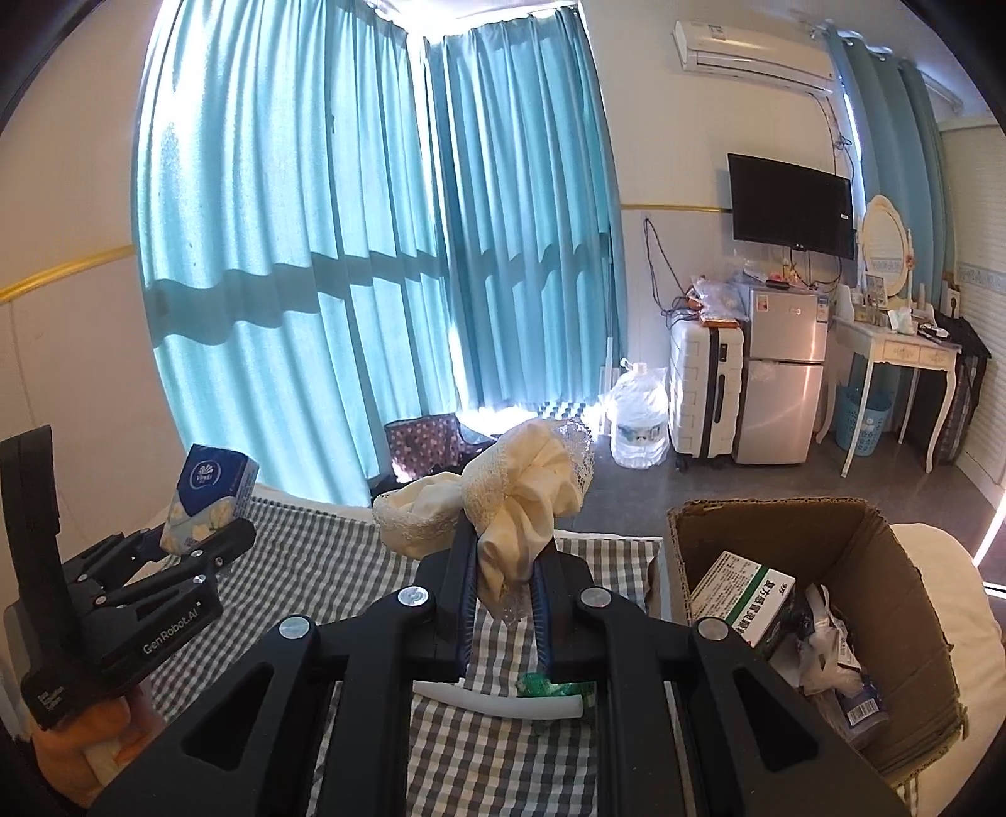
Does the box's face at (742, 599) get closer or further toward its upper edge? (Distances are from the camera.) Further.
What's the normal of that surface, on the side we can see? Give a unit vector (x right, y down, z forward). [-0.51, -0.78, -0.38]
